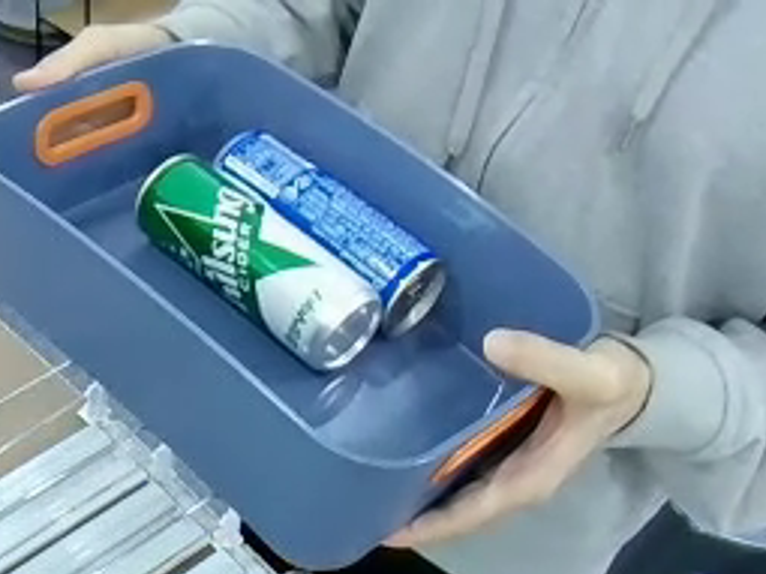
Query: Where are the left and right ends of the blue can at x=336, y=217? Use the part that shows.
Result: x=227, y=142 and x=442, y=298
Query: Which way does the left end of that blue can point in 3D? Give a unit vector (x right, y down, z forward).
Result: (-0.76, -0.59, 0.28)
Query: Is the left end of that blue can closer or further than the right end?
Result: further
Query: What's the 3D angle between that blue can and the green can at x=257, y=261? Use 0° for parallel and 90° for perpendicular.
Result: 2°
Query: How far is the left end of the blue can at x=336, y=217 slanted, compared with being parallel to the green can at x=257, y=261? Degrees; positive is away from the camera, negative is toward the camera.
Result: -2
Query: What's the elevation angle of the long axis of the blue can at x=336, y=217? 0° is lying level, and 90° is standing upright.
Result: 4°
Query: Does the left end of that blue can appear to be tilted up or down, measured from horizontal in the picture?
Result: up
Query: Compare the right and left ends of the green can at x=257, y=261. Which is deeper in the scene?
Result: the left end
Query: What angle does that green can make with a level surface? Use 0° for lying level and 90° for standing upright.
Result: 3°
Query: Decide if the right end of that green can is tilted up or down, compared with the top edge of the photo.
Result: down
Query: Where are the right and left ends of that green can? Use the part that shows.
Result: x=363, y=347 and x=147, y=179
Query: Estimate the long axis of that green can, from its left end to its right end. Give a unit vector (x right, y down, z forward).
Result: (0.74, 0.59, -0.32)
